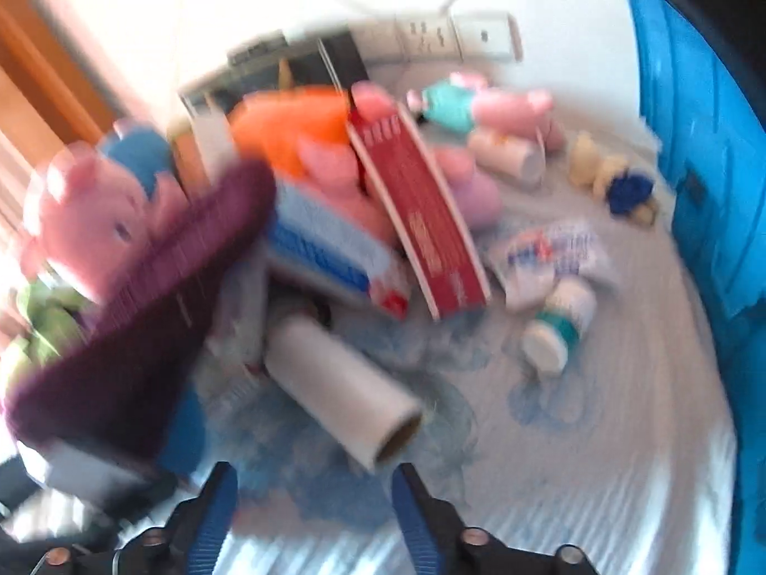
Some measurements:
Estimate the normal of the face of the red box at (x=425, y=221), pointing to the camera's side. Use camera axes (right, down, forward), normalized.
[-0.19, 0.16, -0.97]

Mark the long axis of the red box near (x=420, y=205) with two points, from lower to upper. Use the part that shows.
(x=462, y=312) and (x=367, y=103)

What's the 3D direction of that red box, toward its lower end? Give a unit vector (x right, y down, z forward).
[0.37, 0.93, 0.09]

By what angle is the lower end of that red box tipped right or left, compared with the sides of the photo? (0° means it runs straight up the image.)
24° right

